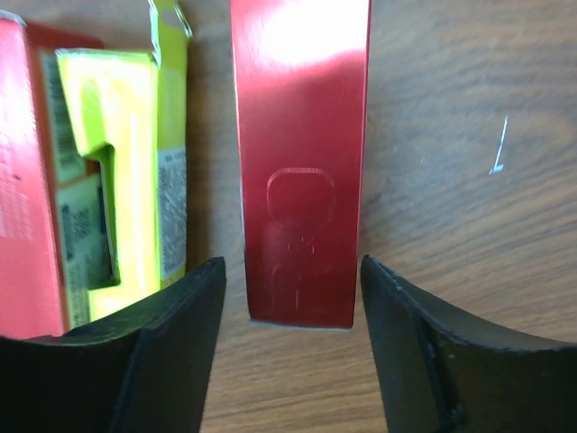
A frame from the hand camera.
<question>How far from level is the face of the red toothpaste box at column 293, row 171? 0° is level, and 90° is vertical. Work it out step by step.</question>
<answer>Normal (right, down, forward): (-0.13, 0.31, -0.94)
Up: (-0.09, 0.34, -0.93)
Result: 3 degrees.</answer>
